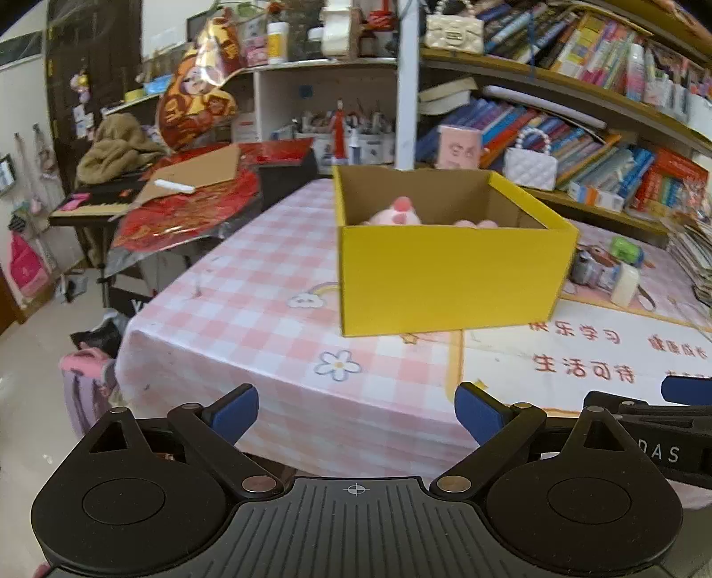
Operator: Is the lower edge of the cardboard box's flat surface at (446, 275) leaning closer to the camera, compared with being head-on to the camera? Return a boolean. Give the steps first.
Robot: Normal (right, down, forward): [0.09, 0.58, -0.81]
Result: false
